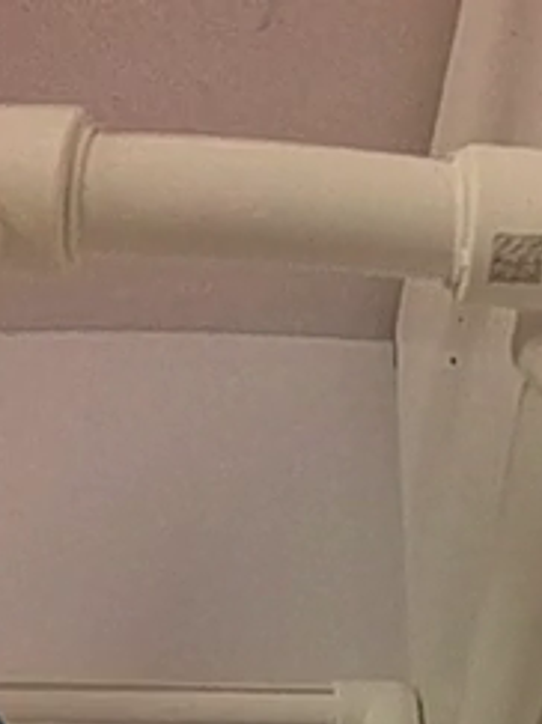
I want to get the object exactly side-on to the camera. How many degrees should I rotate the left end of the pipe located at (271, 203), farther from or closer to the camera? turn it farther from the camera by 6 degrees
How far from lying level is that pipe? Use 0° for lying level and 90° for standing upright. 82 degrees
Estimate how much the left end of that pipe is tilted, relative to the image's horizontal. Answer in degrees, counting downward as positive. -4
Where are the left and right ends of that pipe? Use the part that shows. (77, 196) and (463, 220)
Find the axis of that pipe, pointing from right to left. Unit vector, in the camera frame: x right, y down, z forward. [-0.99, -0.05, -0.12]
